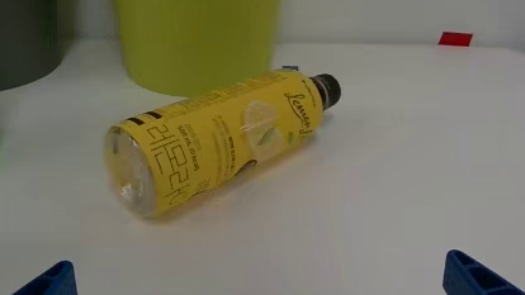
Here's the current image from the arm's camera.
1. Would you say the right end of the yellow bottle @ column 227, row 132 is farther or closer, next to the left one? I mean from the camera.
farther
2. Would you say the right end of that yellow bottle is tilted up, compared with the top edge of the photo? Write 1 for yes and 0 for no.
1
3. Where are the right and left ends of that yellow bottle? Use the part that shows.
column 338, row 84 and column 113, row 182
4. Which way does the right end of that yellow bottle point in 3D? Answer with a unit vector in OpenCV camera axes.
(0.70, -0.35, 0.62)
